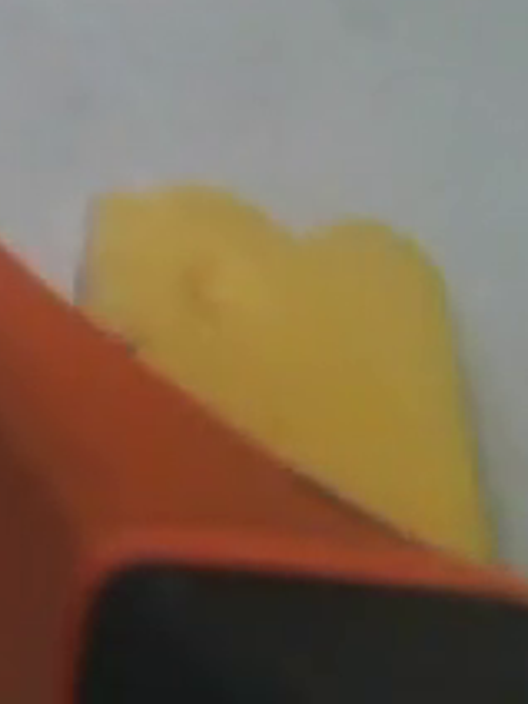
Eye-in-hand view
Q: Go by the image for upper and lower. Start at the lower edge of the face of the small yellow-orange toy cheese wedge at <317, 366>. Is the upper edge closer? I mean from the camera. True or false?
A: False
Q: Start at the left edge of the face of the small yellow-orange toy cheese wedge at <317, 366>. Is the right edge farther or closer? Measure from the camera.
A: Farther
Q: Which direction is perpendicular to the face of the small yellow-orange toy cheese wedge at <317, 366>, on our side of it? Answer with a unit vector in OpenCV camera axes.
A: x=0.37, y=-0.35, z=-0.86
